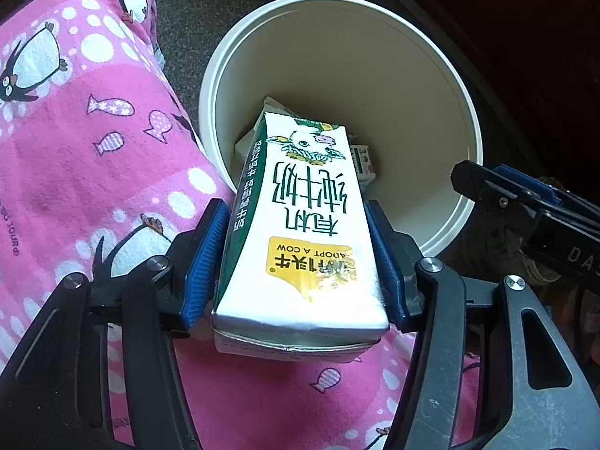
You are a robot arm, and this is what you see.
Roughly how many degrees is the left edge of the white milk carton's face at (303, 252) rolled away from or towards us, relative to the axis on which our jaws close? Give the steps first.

Normal (right, down, forward): (0.12, -0.60, -0.79)
Line between the fingertips: (1.00, 0.00, 0.03)
Result: 5 degrees towards

